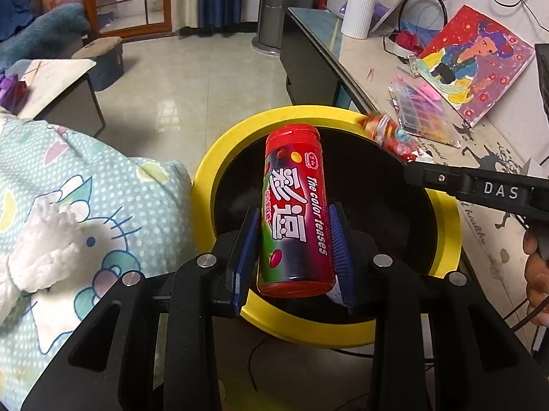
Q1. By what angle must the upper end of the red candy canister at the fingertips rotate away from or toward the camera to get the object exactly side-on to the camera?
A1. Turn it 34° toward the camera

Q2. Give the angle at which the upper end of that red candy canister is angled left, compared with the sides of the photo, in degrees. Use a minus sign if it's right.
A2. 1

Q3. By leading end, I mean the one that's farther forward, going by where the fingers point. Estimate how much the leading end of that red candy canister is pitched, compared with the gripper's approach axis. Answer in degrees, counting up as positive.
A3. 32

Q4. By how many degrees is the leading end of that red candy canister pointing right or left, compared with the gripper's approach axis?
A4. 0°

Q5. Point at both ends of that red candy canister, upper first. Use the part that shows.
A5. (292, 124) and (296, 297)

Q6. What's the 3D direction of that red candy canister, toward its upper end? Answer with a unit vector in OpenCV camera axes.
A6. x=0.03, y=-0.86, z=0.51

